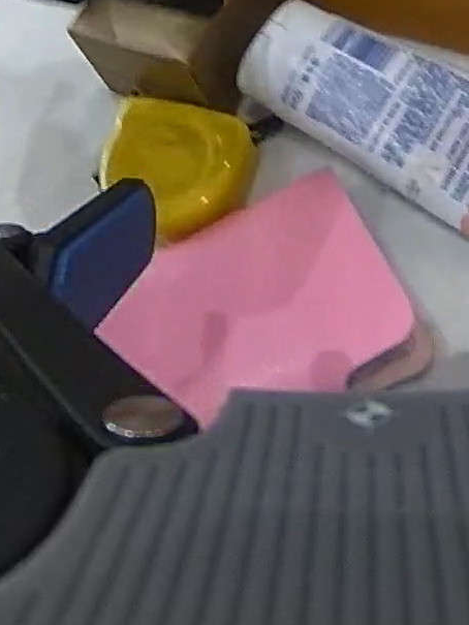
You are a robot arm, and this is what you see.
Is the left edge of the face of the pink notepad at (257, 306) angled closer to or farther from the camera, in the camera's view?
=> Farther.
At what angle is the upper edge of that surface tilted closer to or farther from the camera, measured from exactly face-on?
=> 21° farther.
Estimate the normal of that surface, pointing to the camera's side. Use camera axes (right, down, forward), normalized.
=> x=-0.36, y=-0.33, z=-0.87
